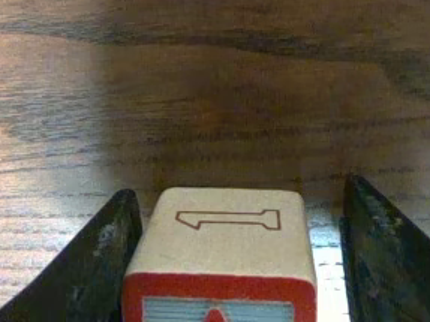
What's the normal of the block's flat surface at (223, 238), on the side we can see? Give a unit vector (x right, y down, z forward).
[0.01, -0.89, -0.46]
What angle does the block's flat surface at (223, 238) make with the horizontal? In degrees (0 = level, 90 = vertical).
84°
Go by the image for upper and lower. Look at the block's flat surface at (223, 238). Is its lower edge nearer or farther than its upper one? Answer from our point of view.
nearer
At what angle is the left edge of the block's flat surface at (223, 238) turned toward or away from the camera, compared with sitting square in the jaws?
1° toward the camera
